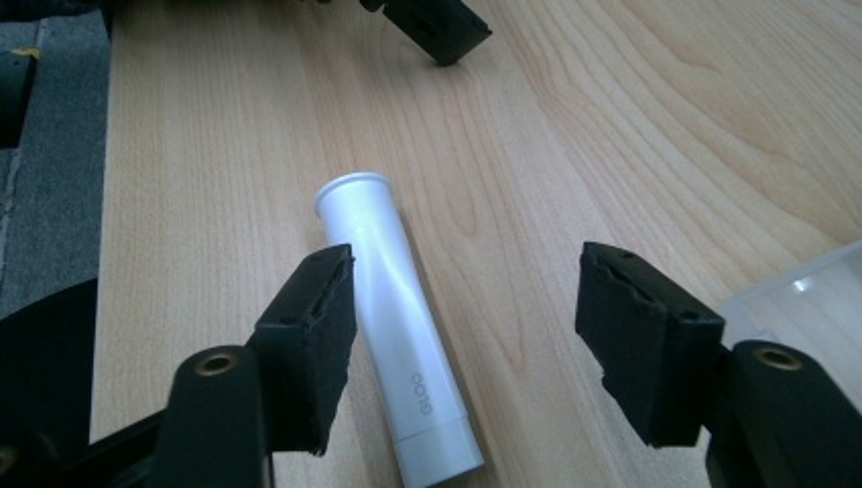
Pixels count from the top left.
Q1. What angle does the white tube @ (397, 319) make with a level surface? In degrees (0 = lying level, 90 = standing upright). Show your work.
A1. Ends: upper (354, 173); lower (444, 478)
Axis, lower to upper (right, down, forward): (-0.31, -0.87, 0.40)
Up: (0.01, -0.46, -0.89)
Result: 3 deg

